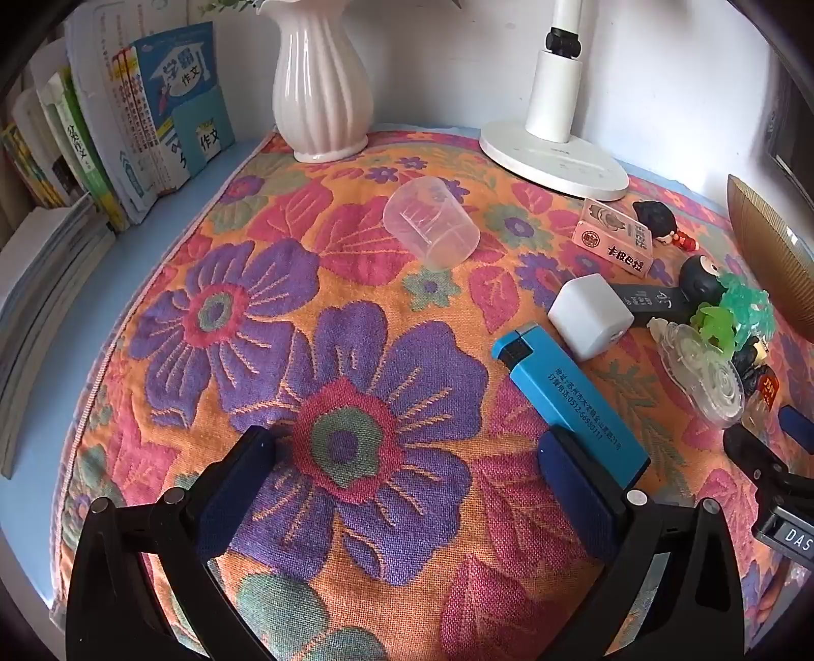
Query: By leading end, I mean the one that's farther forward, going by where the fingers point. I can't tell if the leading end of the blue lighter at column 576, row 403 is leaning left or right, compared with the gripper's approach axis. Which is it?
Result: left
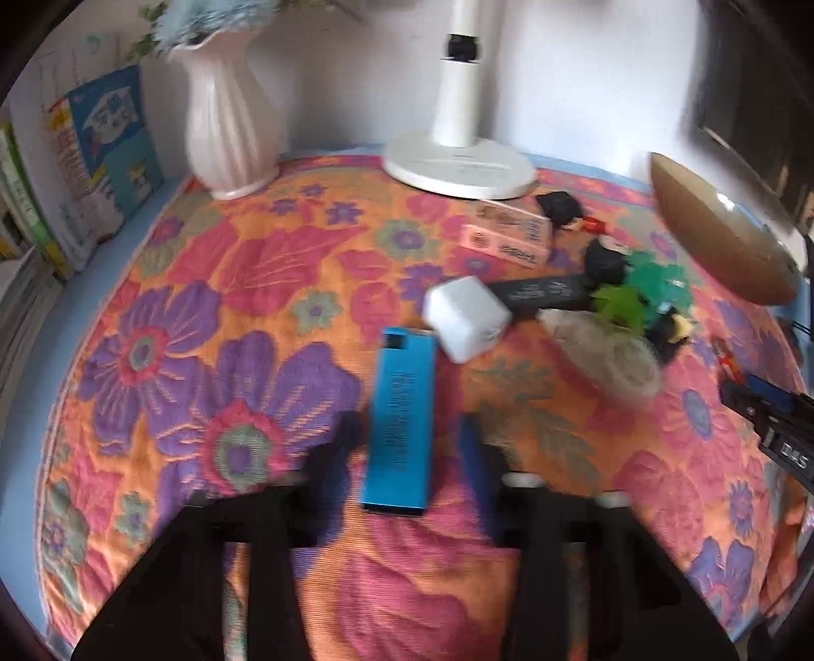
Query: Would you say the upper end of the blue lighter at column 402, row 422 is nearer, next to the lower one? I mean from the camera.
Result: no
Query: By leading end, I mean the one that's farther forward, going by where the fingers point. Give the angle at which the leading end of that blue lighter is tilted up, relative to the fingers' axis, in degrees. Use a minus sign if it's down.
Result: 40
